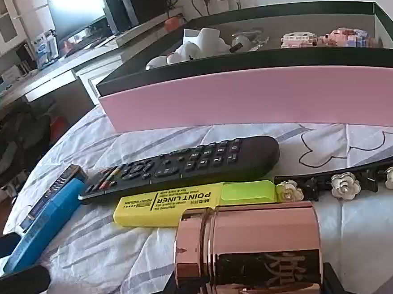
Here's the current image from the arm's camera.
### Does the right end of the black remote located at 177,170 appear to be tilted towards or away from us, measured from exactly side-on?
towards

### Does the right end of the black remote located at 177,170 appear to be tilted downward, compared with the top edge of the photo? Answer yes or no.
no

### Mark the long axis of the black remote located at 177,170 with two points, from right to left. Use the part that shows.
279,153 and 77,191

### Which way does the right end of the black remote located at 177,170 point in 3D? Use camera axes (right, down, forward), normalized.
x=0.93, y=-0.18, z=-0.33

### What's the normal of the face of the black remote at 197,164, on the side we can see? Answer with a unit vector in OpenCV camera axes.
x=-0.35, y=-0.77, z=-0.54

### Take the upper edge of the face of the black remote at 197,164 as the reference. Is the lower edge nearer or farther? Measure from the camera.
nearer

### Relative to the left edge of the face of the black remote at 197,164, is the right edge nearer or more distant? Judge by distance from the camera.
nearer

